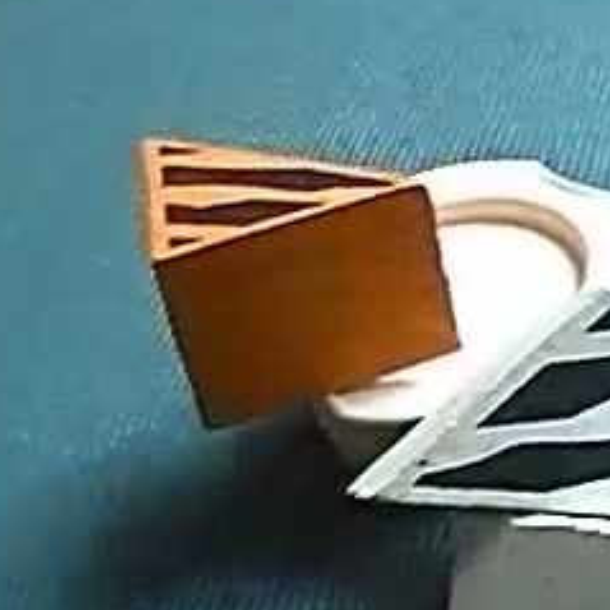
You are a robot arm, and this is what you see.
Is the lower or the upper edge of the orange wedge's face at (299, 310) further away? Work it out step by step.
Normal (right, down, forward): [0.09, 0.47, -0.88]
Result: Lower.
